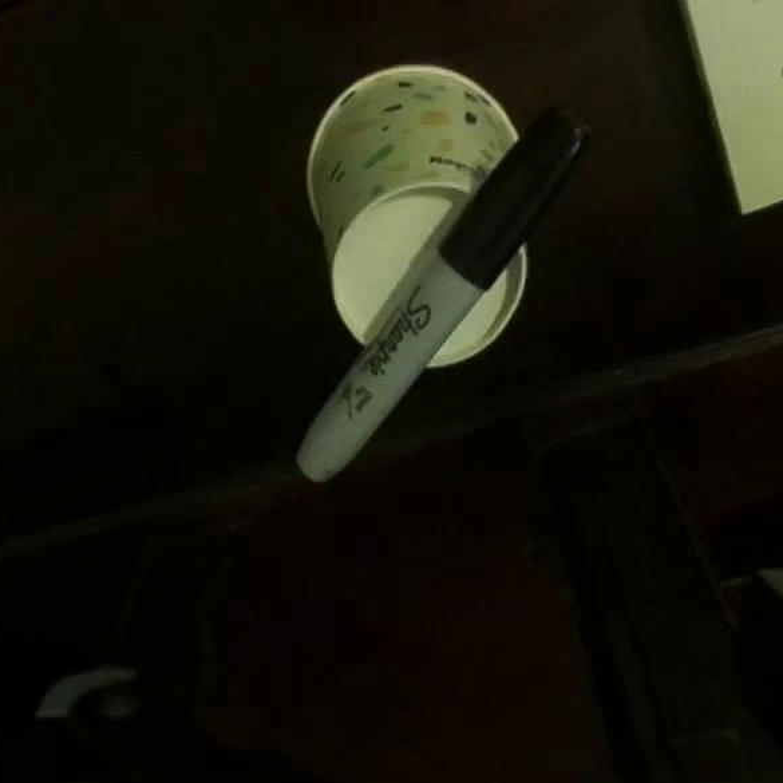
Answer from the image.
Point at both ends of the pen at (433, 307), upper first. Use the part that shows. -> (569, 120) and (309, 477)
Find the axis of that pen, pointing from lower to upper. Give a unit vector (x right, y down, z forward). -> [0.56, -0.76, -0.33]
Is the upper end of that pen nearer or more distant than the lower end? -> Nearer.
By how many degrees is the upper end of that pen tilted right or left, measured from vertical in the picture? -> Right by 36 deg.
